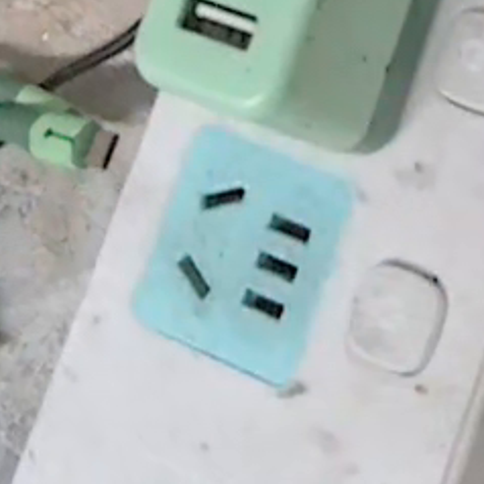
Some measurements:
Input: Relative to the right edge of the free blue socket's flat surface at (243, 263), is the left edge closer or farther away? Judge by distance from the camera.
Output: Farther away
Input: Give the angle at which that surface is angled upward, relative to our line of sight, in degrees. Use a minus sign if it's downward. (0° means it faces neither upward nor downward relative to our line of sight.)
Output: 6
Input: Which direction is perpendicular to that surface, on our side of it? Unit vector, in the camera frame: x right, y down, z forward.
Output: x=-0.48, y=-0.11, z=-0.87
